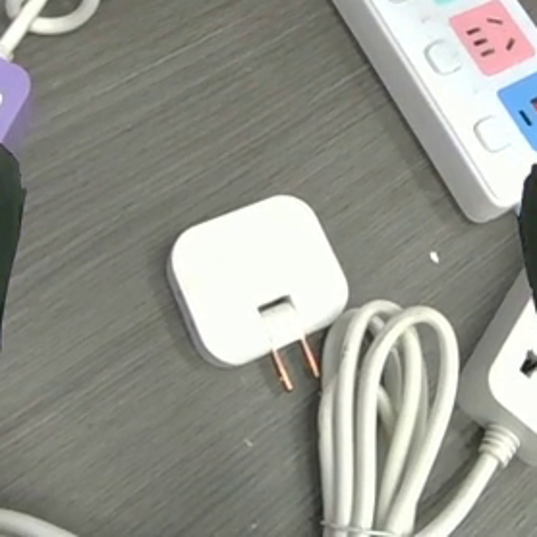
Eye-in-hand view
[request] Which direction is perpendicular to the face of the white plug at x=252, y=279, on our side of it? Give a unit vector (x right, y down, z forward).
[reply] (0.23, -0.22, -0.95)
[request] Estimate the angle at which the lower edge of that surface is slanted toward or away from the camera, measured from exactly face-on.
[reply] Toward by 12°
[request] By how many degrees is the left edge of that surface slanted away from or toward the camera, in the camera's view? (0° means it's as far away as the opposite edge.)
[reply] Toward by 13°
